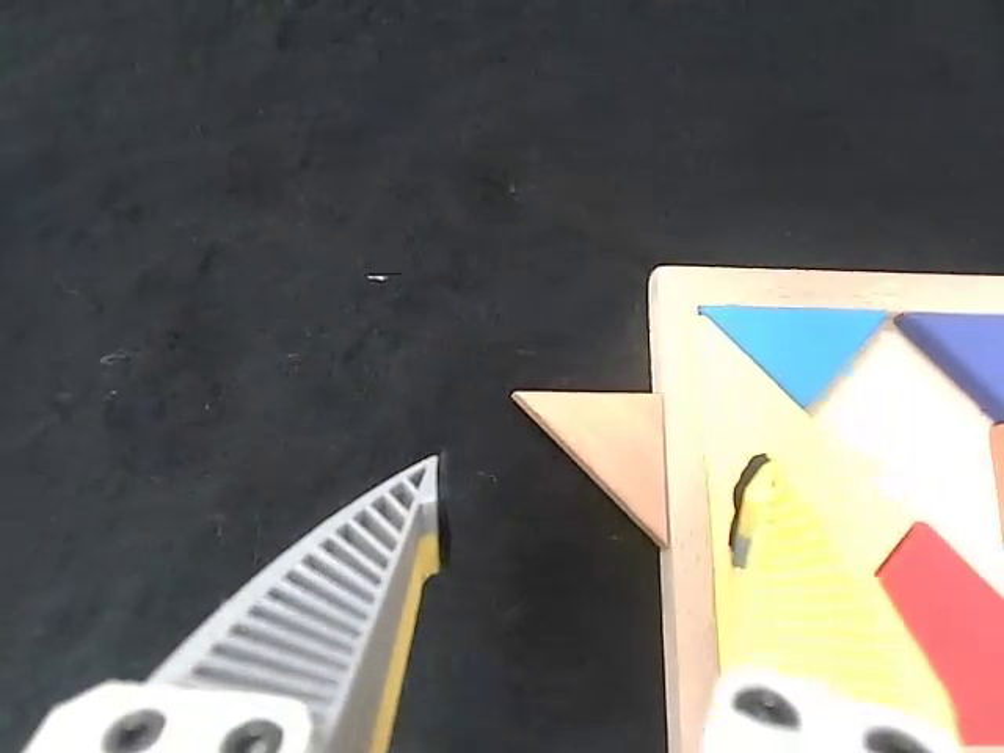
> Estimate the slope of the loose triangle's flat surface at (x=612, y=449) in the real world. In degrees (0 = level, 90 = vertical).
0 degrees.
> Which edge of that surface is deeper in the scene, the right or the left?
The right edge.
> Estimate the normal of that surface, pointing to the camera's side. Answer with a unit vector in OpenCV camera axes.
x=0.12, y=-0.17, z=-0.98
